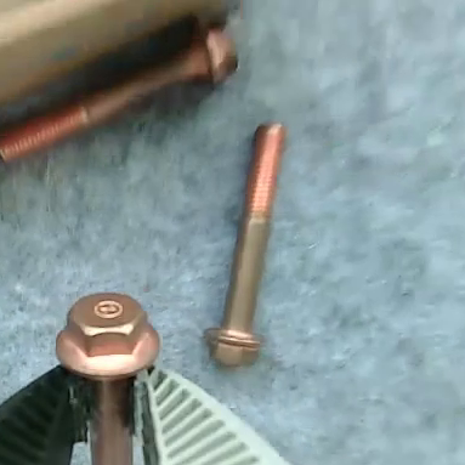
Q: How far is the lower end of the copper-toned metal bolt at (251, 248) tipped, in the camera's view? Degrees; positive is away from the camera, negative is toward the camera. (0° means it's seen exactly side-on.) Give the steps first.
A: Ends: lower (230, 366); upper (273, 123)
Axis, upper to lower (right, down, forward): [-0.16, 0.99, -0.06]
Result: -3
